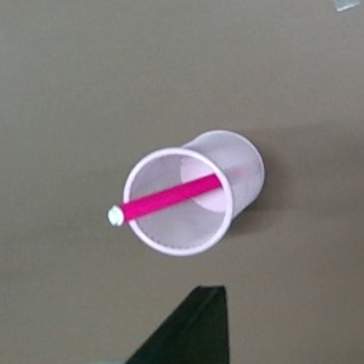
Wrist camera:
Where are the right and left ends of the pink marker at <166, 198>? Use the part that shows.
<220, 178> and <108, 219>

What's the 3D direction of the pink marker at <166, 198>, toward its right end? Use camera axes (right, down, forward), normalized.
[0.88, -0.31, 0.35]

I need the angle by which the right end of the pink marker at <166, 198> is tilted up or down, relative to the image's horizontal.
up by 20°

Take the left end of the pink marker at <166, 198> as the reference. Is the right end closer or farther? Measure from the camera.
farther

